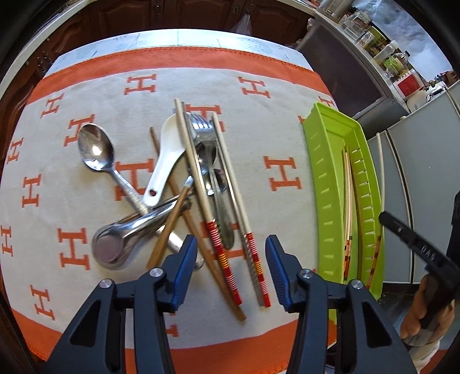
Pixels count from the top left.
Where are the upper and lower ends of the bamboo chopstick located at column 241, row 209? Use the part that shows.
column 211, row 112 and column 268, row 307
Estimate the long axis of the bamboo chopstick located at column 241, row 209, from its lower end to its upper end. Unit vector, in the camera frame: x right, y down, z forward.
[-0.27, -0.94, 0.22]
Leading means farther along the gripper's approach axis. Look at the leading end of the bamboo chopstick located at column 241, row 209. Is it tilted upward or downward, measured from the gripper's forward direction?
Up.
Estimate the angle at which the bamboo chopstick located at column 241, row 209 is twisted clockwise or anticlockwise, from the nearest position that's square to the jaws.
18° anticlockwise.
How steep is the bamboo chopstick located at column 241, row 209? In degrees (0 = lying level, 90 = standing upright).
1°.
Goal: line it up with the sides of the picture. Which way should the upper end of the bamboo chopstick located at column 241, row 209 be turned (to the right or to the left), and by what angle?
Turn it 16° right.
